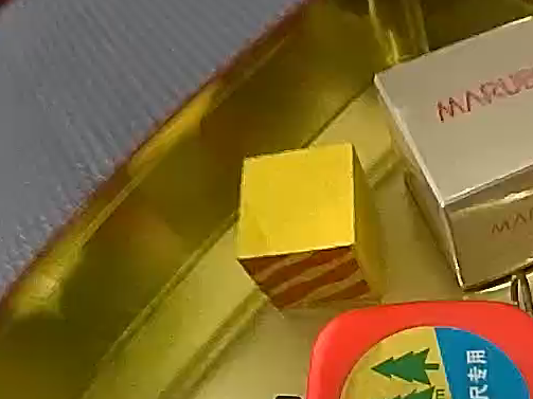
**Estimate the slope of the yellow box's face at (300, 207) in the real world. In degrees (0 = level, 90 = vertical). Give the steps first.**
Normal (right, down, forward): (-0.29, -0.51, -0.81)
Up: (-0.39, -0.52, -0.76)
Result: 6°.

